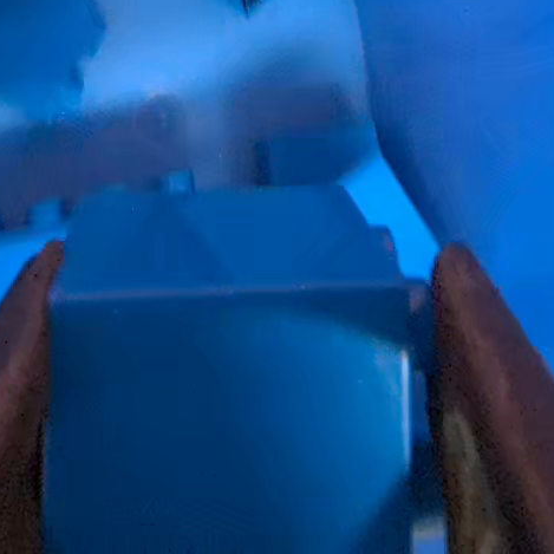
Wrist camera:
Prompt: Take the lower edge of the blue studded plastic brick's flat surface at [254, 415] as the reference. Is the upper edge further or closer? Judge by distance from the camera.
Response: closer

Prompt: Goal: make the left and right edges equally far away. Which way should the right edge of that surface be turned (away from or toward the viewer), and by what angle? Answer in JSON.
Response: {"turn": "toward", "degrees": 7}

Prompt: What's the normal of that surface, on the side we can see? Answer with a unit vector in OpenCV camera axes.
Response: (0.14, 0.37, -0.92)

